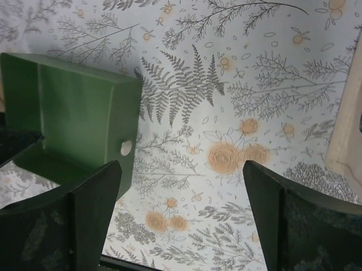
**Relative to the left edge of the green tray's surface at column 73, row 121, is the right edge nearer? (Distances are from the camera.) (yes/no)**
Yes

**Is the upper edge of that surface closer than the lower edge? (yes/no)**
Yes

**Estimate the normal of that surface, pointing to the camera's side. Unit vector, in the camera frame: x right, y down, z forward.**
[-0.35, 0.30, -0.89]

